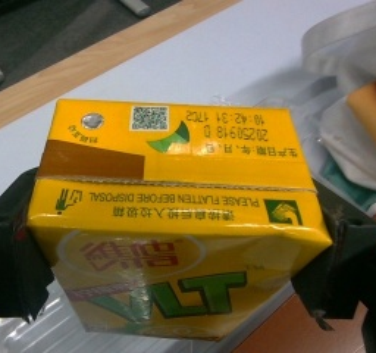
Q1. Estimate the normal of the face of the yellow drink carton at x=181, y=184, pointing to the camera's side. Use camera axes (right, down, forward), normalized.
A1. (0.14, -0.51, -0.85)

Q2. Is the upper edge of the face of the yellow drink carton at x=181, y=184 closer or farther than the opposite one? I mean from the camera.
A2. farther

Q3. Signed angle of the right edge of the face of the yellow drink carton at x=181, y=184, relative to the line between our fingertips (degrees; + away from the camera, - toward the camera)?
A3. -1

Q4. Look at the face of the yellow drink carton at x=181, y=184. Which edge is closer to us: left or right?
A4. left

